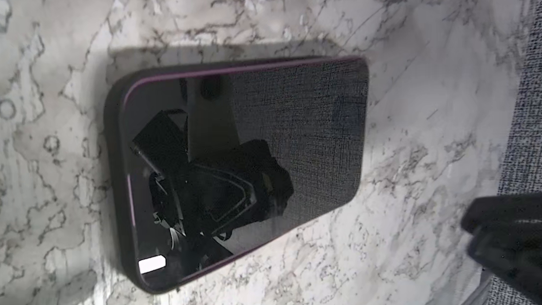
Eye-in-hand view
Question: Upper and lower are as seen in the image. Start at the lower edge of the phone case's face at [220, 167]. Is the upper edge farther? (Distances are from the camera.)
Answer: no

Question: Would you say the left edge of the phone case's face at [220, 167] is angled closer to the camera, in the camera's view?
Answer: yes

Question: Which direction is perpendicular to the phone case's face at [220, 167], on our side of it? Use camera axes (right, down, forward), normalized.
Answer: x=0.81, y=0.08, z=-0.59

